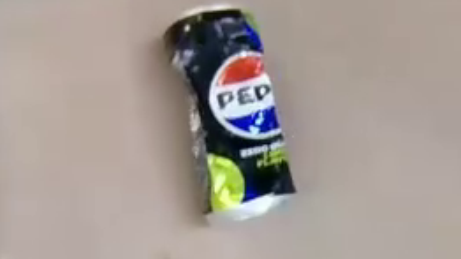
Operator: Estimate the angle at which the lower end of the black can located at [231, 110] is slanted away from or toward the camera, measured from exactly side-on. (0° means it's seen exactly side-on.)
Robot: 13 degrees toward
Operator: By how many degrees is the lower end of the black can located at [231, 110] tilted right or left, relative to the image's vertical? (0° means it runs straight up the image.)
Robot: 12 degrees right
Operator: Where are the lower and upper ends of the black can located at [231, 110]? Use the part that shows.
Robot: [255, 215] and [209, 5]
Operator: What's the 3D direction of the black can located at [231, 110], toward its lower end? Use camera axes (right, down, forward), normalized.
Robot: x=0.22, y=0.96, z=-0.20
